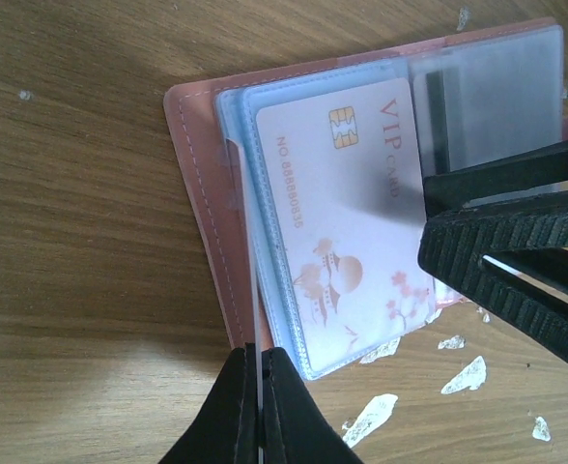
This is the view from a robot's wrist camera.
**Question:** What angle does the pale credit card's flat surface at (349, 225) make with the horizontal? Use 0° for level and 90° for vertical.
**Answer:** 3 deg

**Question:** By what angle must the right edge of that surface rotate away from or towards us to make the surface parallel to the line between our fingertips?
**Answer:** Turn it 24 deg towards us

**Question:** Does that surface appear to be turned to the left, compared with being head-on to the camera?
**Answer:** No

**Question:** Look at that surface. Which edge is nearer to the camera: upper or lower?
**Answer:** Upper

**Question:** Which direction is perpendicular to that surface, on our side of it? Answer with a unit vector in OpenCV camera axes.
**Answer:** [0.46, 0.15, -0.87]

